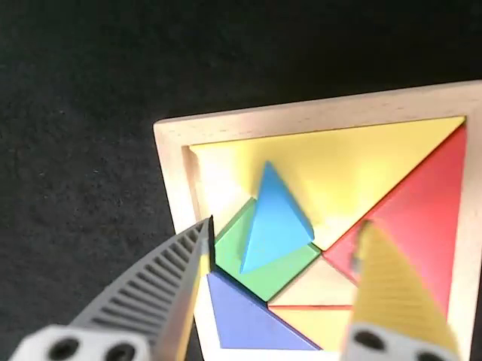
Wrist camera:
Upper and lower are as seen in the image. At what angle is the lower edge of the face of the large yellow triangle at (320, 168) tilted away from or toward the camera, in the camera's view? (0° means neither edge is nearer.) 19 deg away
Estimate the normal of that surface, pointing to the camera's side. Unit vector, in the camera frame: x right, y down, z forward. (-0.14, 0.35, -0.92)
